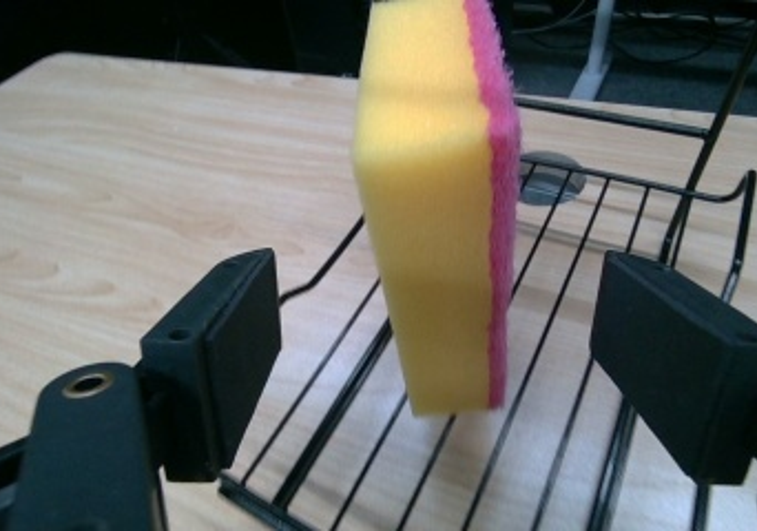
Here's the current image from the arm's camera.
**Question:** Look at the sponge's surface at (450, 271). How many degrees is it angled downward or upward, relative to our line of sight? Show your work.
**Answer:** Normal (right, down, forward): [-0.01, 0.74, -0.68]
Result: 48° down

